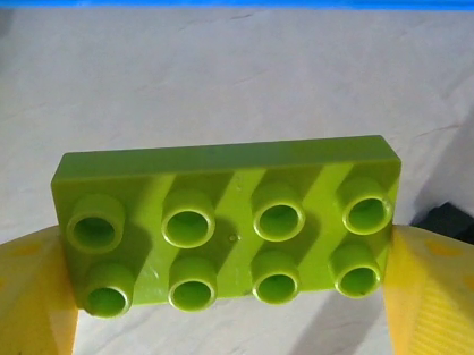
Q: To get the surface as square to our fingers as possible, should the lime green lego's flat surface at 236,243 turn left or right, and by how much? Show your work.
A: Normal (right, down, forward): [0.10, 0.50, -0.86]
Fingers: [-0.02, -0.61, 0.79]
Result: Turn it left by 5 deg
